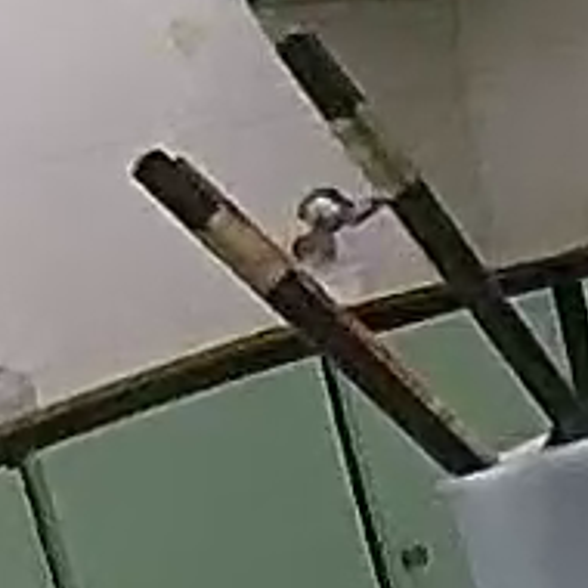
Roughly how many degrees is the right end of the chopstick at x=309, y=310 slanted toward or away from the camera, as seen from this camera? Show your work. Ends: right x=479, y=473; left x=141, y=152
Axis, left to right (right, down, forward): (0.72, 0.70, 0.00)
Result: Away by 1°
